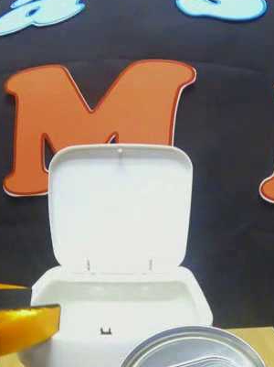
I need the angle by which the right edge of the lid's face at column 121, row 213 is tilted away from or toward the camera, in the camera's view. 6 degrees toward the camera
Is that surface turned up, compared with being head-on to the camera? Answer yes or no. No
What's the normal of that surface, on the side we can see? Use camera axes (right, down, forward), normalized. [-0.05, 0.08, -1.00]
